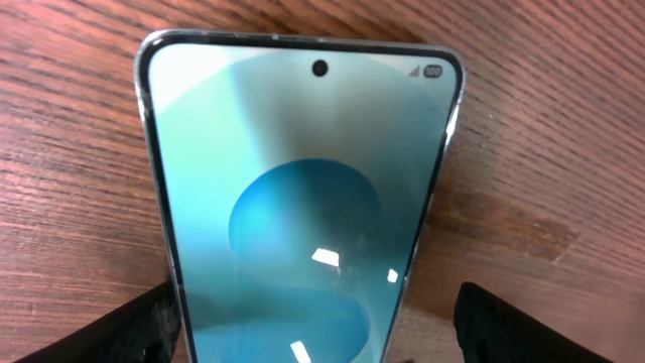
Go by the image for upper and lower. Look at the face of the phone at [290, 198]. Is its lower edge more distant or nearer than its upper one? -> More distant.
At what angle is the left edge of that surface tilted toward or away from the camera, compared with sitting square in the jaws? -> 11 degrees toward the camera.
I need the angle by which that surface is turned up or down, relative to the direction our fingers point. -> 2 degrees down.
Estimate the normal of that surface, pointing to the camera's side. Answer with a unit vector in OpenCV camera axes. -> x=0.18, y=0.47, z=-0.87
